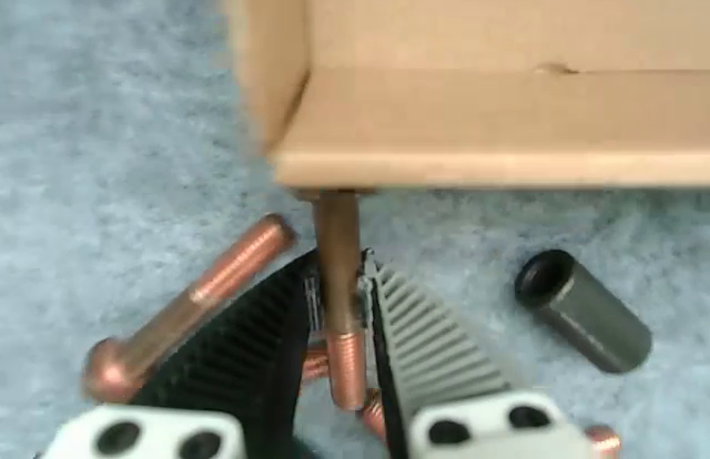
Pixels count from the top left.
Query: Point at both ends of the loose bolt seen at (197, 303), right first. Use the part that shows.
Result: (288, 224) and (88, 397)
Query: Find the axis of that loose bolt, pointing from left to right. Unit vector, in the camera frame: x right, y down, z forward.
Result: x=0.75, y=-0.62, z=-0.23
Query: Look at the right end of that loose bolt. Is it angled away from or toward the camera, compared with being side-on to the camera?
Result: toward
